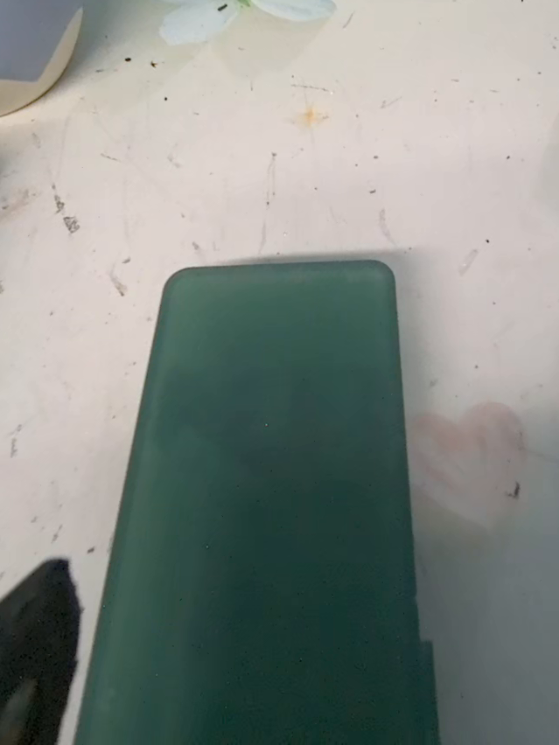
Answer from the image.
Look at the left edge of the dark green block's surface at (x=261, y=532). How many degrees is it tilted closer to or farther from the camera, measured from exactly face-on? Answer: 11° farther
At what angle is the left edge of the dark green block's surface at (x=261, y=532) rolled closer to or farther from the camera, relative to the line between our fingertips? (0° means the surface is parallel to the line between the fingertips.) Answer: 3° farther
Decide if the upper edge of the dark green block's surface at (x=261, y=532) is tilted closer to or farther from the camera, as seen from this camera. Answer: farther
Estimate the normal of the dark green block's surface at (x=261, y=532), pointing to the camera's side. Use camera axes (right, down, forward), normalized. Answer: (-0.16, -0.45, -0.88)
